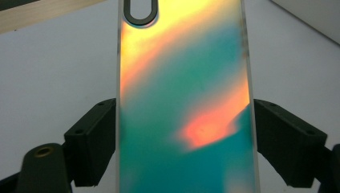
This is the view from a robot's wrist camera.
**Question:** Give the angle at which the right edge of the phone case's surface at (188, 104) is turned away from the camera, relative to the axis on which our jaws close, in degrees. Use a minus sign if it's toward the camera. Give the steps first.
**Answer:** Normal (right, down, forward): x=0.02, y=-0.12, z=-0.99
Line between the fingertips: x=1.00, y=0.00, z=0.00
Result: 1

